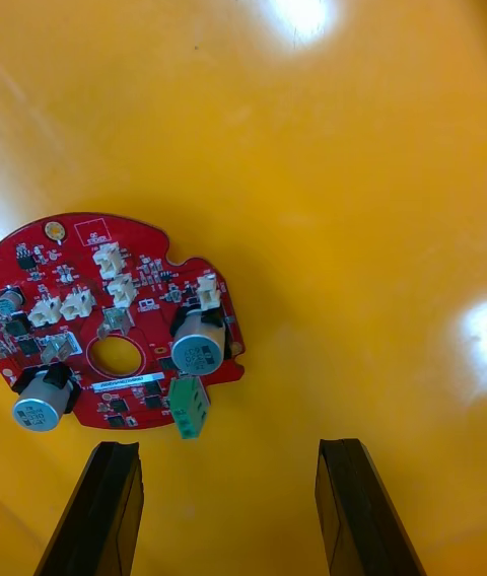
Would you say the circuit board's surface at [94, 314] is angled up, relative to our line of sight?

no

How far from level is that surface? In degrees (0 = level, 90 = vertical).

9°

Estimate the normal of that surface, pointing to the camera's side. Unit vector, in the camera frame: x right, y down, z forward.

x=0.00, y=0.50, z=-0.86

